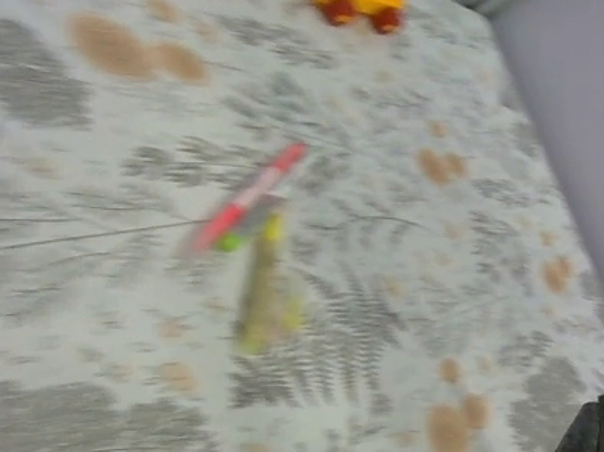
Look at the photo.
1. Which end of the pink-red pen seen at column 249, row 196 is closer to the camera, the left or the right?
left
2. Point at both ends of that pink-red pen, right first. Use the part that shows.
column 303, row 144 and column 193, row 250
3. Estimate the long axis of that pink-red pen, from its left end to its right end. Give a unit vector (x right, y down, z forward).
x=0.40, y=-0.51, z=0.76
